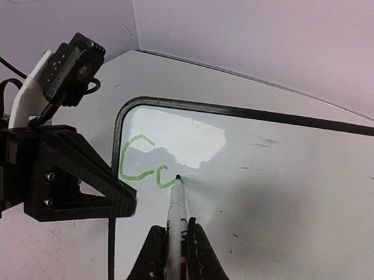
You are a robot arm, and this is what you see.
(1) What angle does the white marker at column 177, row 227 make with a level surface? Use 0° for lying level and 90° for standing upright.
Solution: 27°
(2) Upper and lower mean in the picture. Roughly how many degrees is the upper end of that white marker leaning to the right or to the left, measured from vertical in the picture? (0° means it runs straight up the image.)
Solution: right by 1°
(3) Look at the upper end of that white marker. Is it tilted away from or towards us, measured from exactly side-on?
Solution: away
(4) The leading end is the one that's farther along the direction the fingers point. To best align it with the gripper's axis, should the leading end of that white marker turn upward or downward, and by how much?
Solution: turn it up by 16°
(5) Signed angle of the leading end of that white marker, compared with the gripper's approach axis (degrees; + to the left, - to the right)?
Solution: -1
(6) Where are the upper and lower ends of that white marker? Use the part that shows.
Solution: column 177, row 175 and column 176, row 279
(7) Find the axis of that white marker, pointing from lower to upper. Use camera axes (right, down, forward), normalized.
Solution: (-0.03, -0.28, 0.96)
